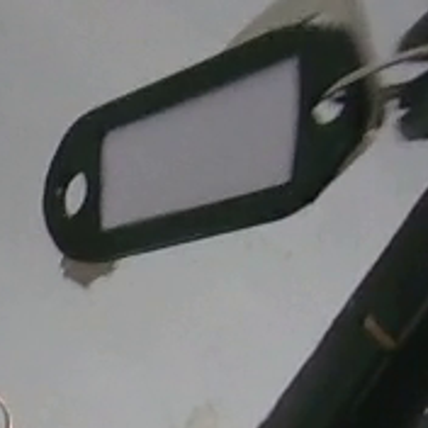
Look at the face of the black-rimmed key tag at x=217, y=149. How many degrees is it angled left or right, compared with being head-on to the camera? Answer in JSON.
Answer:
{"direction": "left", "degrees": 39}
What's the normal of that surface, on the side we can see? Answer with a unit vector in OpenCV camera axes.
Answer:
(-0.63, 0.01, -0.77)
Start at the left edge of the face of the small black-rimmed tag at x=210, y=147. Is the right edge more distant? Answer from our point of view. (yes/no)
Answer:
No
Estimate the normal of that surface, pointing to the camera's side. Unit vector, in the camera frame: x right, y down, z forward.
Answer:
(-0.63, 0.00, -0.77)
